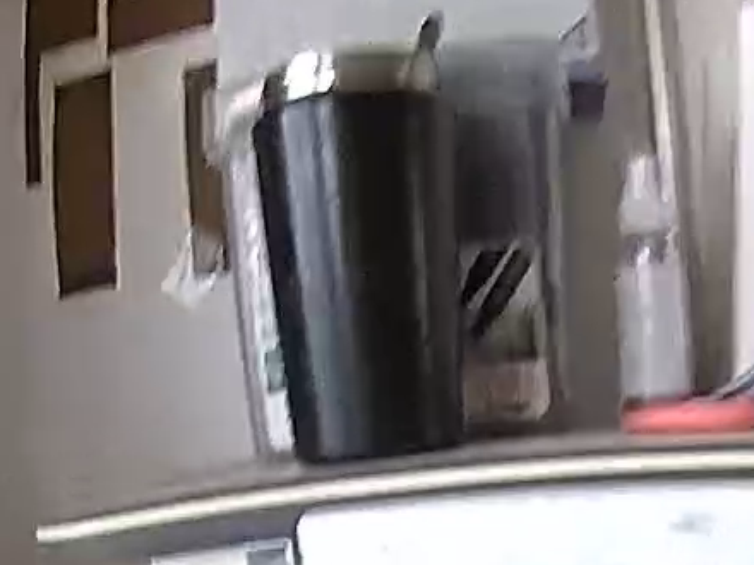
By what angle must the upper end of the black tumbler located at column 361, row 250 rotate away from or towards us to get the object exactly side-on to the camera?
Turn it towards us by 8 degrees.
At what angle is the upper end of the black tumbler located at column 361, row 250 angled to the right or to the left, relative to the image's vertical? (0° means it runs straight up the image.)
Left by 5 degrees.
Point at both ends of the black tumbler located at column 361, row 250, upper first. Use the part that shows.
column 346, row 47 and column 380, row 456
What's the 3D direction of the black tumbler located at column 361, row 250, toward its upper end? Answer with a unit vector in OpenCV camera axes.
(-0.10, -0.99, 0.10)
